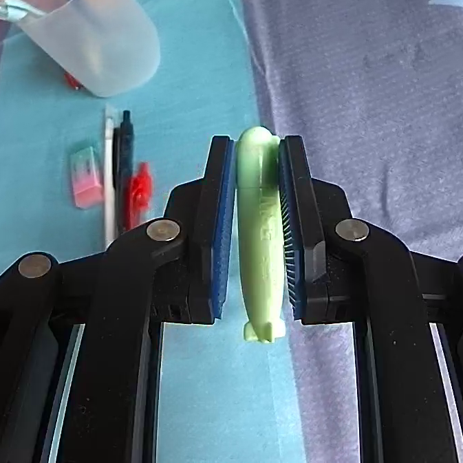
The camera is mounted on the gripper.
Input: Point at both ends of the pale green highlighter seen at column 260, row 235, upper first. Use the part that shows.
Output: column 255, row 127 and column 265, row 342
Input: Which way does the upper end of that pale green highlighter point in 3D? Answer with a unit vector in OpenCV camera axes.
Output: x=-0.03, y=-1.00, z=-0.07
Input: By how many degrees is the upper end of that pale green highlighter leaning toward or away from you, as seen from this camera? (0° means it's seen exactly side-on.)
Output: toward me by 5 deg
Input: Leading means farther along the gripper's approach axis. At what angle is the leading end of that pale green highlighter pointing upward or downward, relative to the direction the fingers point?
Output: upward by 53 deg
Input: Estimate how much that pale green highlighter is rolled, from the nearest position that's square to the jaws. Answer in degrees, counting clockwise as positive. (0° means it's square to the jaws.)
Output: -3
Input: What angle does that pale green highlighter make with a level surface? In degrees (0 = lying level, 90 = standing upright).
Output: 15 deg
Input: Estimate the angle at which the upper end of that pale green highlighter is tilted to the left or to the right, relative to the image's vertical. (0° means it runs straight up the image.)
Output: to the left by 3 deg
